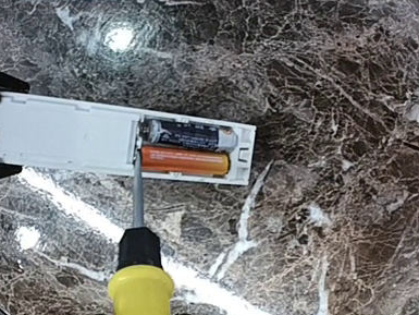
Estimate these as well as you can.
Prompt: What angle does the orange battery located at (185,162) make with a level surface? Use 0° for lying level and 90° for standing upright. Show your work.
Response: Ends: right (229,166); left (141,157)
Axis, left to right (right, down, forward): [0.88, 0.09, 0.47]
Up: [-0.11, 0.02, -0.99]
Result: 34°

